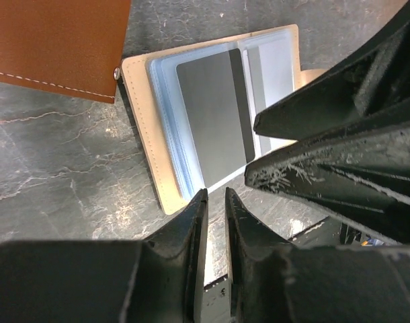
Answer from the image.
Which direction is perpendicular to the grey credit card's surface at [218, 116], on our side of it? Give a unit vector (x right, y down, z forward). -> x=0.57, y=0.27, z=-0.77
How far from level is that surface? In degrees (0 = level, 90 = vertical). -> 2 degrees.
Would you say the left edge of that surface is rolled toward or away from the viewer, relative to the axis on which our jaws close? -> Toward the viewer.
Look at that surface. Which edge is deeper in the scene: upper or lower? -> The lower edge.
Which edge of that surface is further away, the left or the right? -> The right edge.
